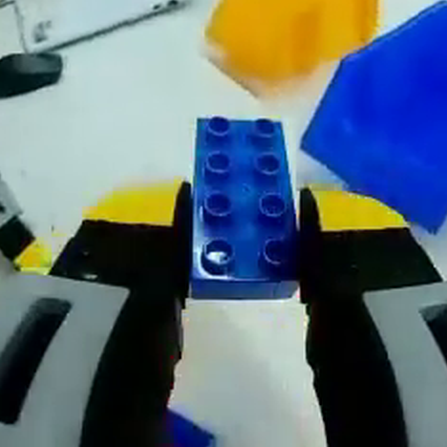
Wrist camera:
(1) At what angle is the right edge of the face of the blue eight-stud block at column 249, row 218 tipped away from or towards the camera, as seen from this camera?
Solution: 6° away
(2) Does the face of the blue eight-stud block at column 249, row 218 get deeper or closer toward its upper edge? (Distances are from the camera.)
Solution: deeper
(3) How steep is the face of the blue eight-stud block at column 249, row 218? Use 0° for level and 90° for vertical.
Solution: 16°
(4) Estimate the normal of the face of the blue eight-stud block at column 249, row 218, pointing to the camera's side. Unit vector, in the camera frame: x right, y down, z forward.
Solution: [0.04, -0.45, -0.89]
